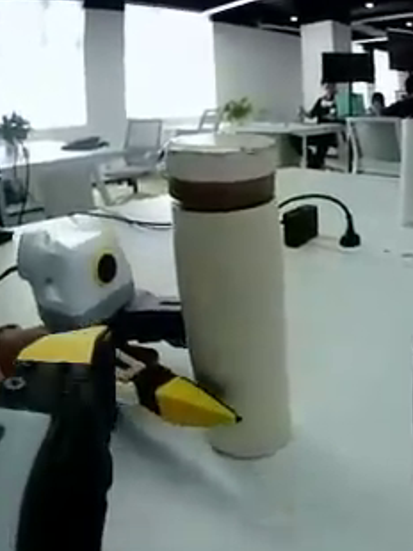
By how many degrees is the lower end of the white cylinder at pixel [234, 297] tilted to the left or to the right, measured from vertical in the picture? to the right by 10 degrees
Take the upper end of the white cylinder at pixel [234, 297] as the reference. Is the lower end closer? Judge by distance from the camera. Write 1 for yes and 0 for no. 0
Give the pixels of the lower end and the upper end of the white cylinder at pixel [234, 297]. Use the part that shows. [265, 456] and [210, 134]
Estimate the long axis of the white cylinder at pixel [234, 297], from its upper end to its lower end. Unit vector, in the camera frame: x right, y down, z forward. (0.16, 0.88, 0.45)
